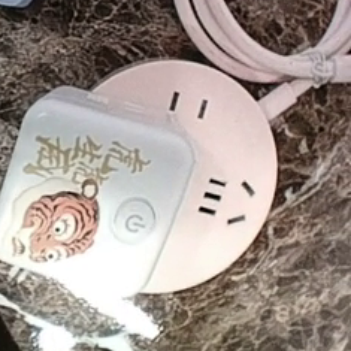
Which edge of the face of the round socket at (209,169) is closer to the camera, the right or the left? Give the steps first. Normal (right, down, forward): x=0.12, y=0.24, z=-0.96
Result: Left
